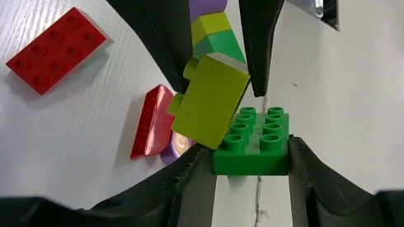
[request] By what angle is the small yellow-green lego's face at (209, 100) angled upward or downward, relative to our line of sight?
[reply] 9 degrees downward
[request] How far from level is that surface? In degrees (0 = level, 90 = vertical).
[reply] 47 degrees
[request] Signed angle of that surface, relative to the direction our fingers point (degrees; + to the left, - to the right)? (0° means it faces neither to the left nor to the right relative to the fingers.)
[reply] 4
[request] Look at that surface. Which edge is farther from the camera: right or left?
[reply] The left edge
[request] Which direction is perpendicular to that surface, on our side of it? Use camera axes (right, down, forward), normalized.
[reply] (-0.24, 0.19, -0.95)
